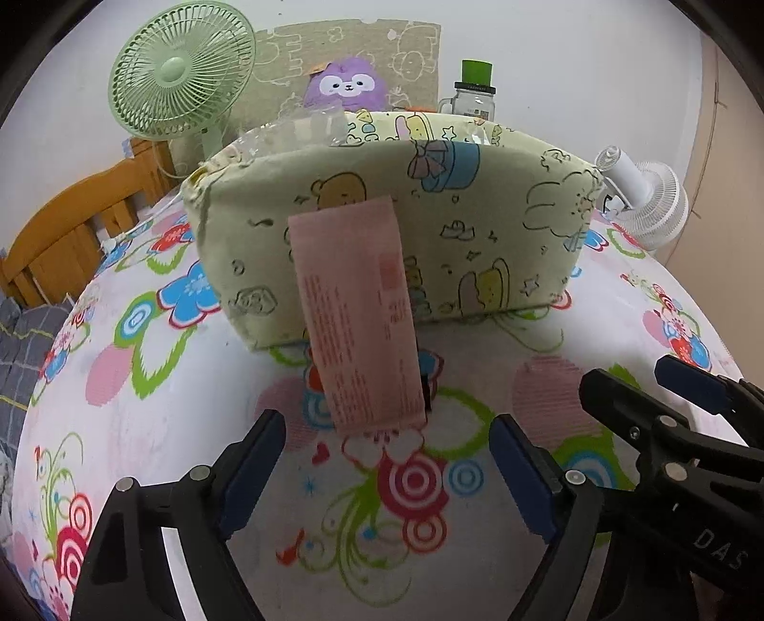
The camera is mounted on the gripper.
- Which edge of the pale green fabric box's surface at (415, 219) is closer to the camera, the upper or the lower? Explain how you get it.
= Normal (right, down, forward): (0.21, 0.69, -0.70)
Result: Upper.
